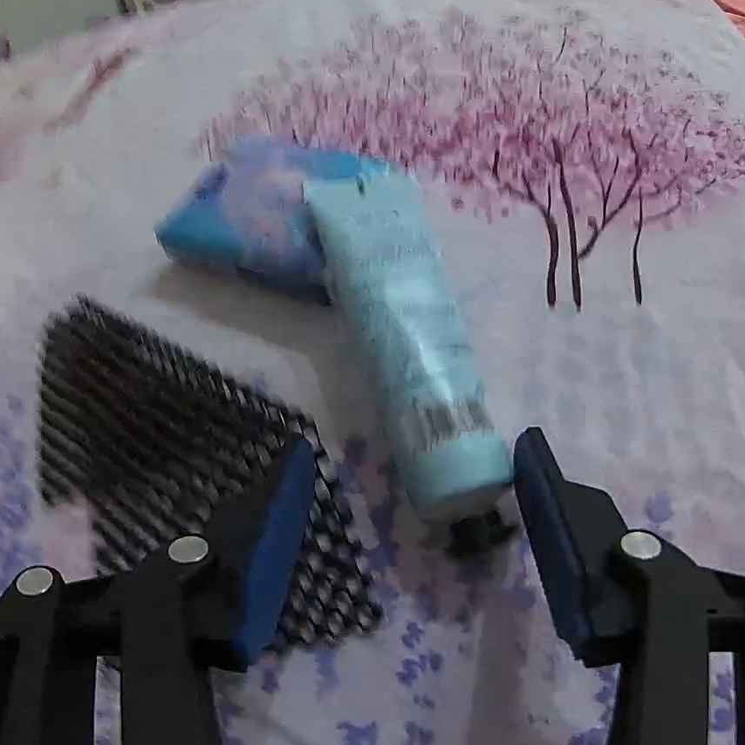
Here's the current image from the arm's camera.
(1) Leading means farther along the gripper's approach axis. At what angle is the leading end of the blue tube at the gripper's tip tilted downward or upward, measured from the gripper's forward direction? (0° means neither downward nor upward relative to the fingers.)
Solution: up by 42 degrees
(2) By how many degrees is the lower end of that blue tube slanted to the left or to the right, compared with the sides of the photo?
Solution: right by 21 degrees
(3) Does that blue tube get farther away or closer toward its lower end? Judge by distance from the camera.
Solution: closer
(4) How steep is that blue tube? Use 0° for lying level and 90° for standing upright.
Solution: 4 degrees
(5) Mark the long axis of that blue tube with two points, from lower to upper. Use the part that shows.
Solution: (479,514) and (347,165)
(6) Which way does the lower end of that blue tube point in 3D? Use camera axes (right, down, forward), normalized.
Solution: [0.27, 0.85, -0.45]
